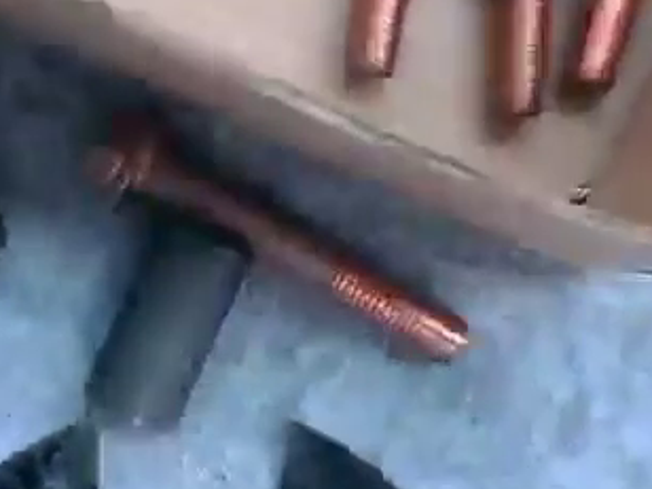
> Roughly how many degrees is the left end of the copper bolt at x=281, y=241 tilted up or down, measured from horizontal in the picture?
30 deg up
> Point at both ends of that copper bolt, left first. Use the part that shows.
x=103, y=137 and x=464, y=349
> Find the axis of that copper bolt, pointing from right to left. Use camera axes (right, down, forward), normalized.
[-0.86, -0.51, -0.01]
